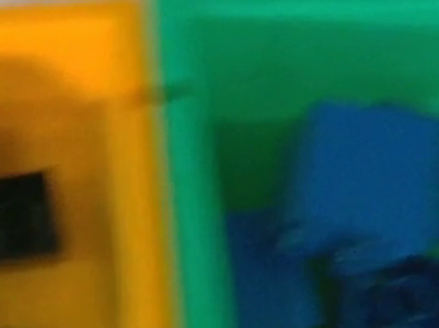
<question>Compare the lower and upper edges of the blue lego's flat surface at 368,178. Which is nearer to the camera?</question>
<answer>Lower</answer>
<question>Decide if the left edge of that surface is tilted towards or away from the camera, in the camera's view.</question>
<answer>Towards</answer>
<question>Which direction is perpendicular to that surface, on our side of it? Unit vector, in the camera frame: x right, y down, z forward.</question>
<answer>[0.24, -0.32, -0.92]</answer>
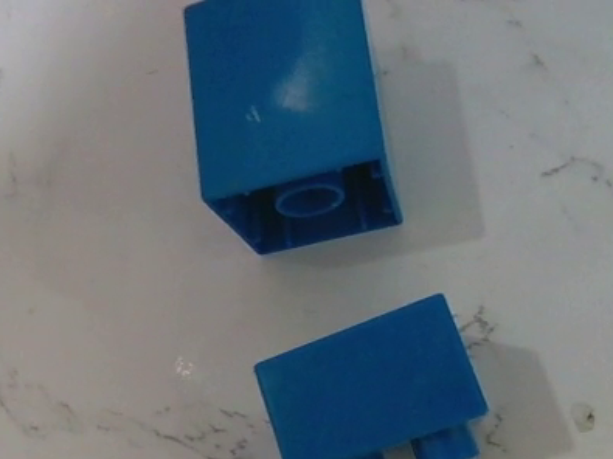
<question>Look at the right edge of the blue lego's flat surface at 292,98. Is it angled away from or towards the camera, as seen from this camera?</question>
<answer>Towards</answer>
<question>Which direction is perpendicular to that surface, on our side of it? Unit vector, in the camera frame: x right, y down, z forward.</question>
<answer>[-0.25, -0.35, -0.90]</answer>
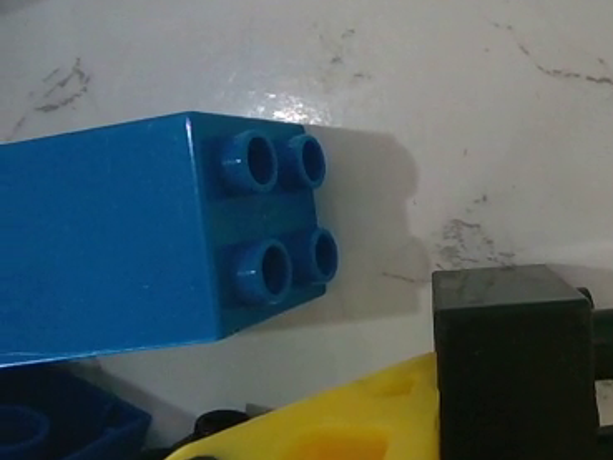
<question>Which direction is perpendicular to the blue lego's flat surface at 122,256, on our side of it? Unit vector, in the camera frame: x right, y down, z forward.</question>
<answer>[-0.45, 0.10, -0.89]</answer>
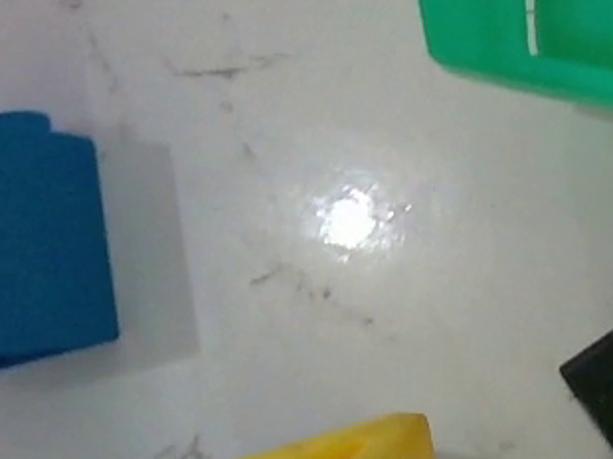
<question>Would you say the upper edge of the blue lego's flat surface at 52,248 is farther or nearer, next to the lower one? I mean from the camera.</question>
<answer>Farther</answer>
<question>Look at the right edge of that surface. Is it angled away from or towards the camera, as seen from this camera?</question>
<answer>Away</answer>
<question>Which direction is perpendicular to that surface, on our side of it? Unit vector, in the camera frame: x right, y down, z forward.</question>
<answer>[0.84, -0.23, -0.49]</answer>
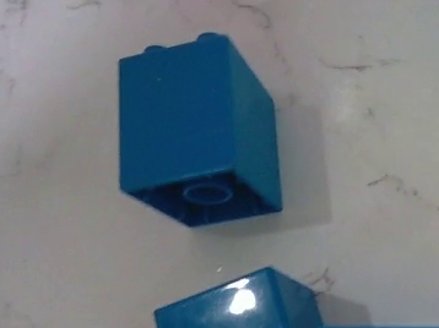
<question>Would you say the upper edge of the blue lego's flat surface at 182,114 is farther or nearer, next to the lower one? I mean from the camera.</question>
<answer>Farther</answer>
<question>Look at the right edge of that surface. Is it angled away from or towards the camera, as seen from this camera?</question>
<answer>Towards</answer>
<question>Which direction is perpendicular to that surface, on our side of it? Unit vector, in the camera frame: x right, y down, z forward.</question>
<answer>[-0.47, -0.41, -0.78]</answer>
